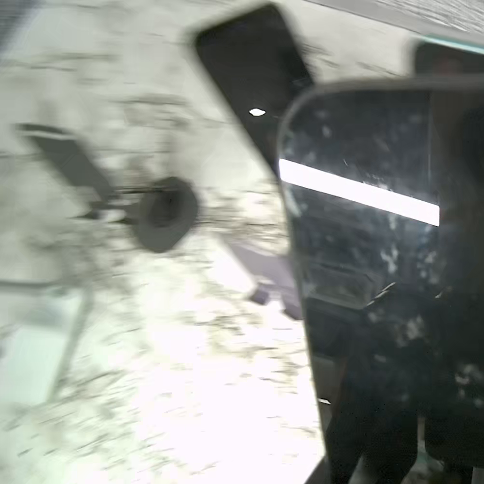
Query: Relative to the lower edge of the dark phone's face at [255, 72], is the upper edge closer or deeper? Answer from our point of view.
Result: closer
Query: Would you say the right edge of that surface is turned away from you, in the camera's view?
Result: nope
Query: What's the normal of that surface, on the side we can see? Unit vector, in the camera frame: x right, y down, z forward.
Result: (-0.20, 0.54, -0.82)
